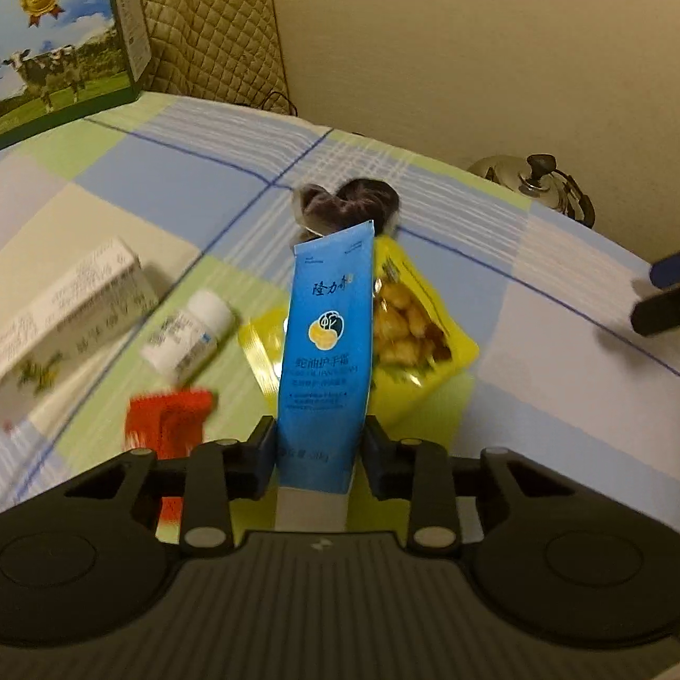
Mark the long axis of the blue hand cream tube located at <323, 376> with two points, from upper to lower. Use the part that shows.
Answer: <337, 217> and <309, 533>
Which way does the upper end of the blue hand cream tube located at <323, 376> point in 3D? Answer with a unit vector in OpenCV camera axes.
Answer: x=0.07, y=-0.97, z=0.24
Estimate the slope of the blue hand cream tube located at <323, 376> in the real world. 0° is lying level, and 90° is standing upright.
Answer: 14°.
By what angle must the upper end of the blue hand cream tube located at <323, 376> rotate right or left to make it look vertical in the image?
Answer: Turn it left by 5°.
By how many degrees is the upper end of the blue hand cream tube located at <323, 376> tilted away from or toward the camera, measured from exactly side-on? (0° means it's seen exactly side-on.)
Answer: Away by 10°.
